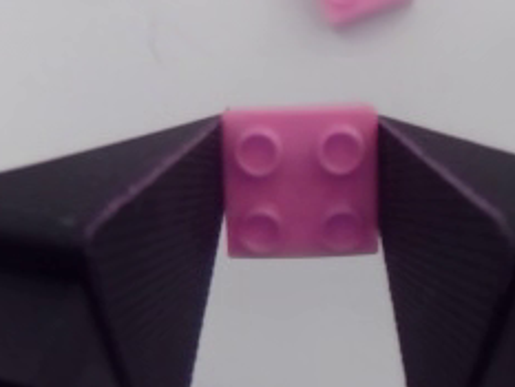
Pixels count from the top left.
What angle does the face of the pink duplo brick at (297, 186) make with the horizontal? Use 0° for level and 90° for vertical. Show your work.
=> Normal (right, down, forward): [-0.12, 0.27, -0.95]
Up: [-0.25, 0.13, -0.96]
Result: 11 degrees
